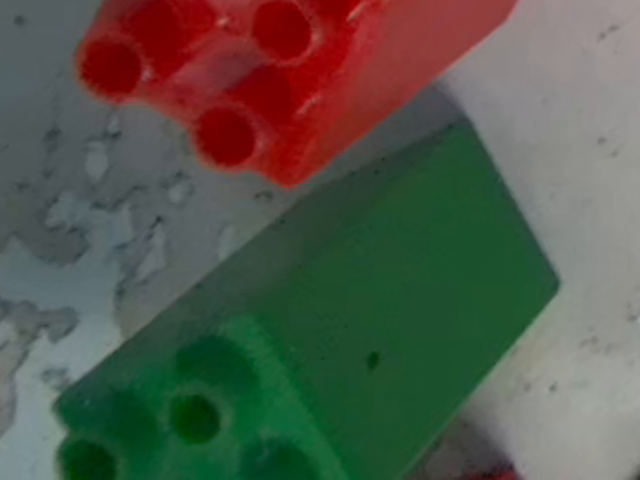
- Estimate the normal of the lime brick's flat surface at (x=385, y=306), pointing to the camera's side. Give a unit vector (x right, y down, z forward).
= [0.61, -0.21, -0.76]
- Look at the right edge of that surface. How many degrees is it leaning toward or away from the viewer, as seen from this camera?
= 40 deg away
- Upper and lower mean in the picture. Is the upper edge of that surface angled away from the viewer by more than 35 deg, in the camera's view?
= Nope
